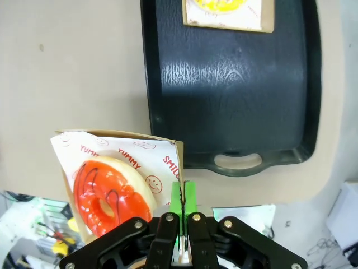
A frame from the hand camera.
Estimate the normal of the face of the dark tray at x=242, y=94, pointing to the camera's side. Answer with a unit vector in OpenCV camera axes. [-0.07, 0.32, -0.95]
